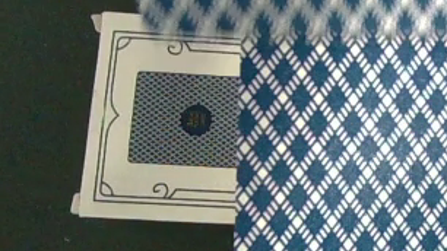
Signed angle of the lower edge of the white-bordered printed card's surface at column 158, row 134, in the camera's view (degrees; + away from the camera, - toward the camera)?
-1
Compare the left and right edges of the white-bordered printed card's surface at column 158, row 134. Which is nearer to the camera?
The right edge.
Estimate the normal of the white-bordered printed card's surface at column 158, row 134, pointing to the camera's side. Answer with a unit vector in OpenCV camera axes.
x=-0.33, y=-0.03, z=-0.94
